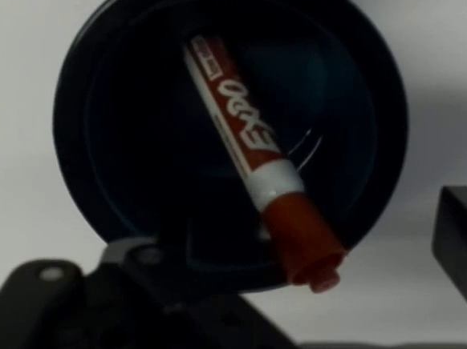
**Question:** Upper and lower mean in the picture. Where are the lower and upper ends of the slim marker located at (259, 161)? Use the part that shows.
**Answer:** (325, 290) and (195, 37)

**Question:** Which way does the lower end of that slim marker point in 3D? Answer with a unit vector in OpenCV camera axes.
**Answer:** [0.38, 0.80, -0.47]

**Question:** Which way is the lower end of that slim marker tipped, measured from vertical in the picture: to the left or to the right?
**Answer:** to the right

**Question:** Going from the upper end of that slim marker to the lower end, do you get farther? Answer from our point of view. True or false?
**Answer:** false

